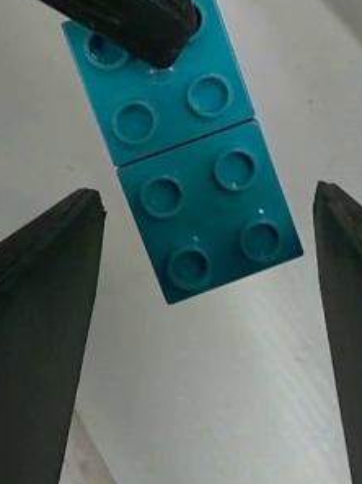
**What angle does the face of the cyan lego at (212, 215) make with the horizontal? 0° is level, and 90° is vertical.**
18 deg

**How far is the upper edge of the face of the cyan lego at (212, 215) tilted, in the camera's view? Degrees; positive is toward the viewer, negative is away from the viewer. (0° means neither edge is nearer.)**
9

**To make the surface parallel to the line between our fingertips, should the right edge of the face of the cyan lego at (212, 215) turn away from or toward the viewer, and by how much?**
Turn it 4 deg toward the viewer

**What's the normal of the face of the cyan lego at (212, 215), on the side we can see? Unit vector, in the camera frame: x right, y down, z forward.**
[-0.02, 0.20, -0.98]

